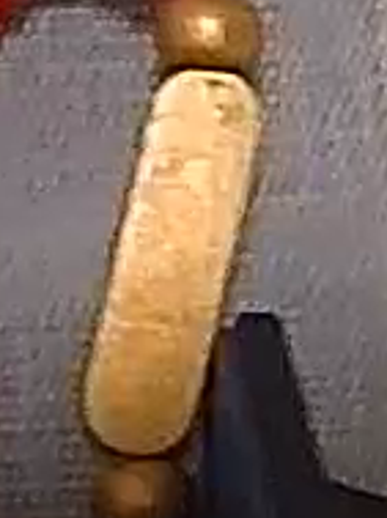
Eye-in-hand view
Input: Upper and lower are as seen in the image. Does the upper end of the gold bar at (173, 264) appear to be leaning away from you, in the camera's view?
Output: Yes.
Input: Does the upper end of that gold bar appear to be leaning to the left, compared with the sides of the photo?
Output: No.
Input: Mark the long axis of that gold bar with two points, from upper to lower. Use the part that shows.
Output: (219, 69) and (126, 459)
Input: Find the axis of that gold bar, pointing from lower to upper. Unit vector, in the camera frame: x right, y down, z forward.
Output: x=0.21, y=-0.93, z=0.30
